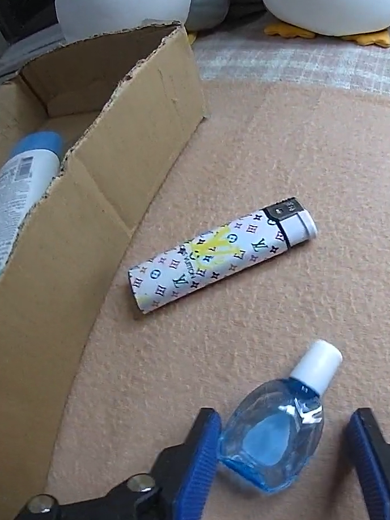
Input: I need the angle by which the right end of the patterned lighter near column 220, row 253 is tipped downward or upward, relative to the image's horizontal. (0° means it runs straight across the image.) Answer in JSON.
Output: {"direction": "up", "degrees": 24}
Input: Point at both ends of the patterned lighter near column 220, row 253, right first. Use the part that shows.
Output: column 311, row 215 and column 131, row 296
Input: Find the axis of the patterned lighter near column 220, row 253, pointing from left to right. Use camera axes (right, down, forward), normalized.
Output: x=0.91, y=-0.41, z=-0.08
